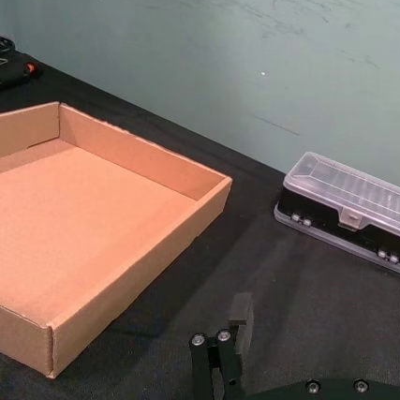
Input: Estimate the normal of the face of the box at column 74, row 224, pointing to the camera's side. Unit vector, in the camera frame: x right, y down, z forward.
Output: (0.18, -0.81, -0.55)
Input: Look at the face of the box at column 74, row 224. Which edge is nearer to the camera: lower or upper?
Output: the lower edge
